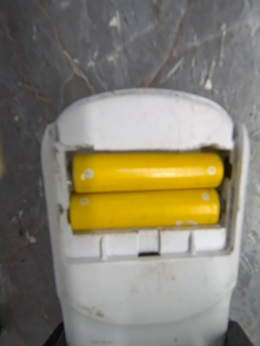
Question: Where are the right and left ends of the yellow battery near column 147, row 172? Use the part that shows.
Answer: column 223, row 170 and column 72, row 174

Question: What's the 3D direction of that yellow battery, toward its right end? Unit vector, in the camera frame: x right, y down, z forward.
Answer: [1.00, -0.03, 0.01]

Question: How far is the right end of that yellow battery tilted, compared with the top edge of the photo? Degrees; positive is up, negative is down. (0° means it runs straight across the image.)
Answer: 2

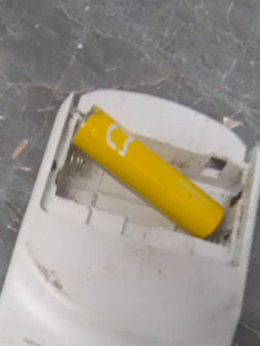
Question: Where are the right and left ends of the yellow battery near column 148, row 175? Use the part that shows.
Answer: column 215, row 229 and column 82, row 121

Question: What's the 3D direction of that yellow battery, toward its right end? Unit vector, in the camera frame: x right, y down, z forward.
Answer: [0.79, 0.60, 0.10]

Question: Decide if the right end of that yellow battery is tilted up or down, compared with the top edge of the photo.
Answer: down

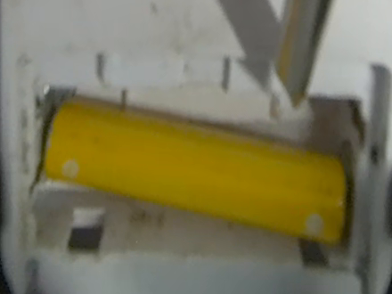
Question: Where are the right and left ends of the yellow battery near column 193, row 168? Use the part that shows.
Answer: column 346, row 208 and column 48, row 130

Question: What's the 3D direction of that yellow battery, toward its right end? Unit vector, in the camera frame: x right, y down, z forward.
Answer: [0.98, 0.21, 0.07]

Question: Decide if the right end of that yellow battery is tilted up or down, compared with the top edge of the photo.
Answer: down

